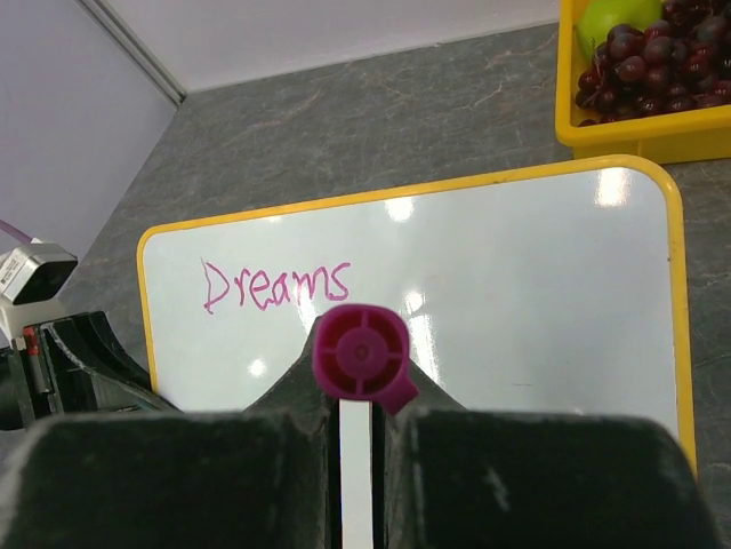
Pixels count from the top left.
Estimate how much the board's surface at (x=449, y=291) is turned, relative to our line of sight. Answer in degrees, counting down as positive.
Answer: 6
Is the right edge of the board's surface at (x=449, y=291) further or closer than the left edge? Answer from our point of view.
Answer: closer
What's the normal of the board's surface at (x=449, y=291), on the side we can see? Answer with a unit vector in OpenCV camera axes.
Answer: [-0.44, 0.07, -0.89]
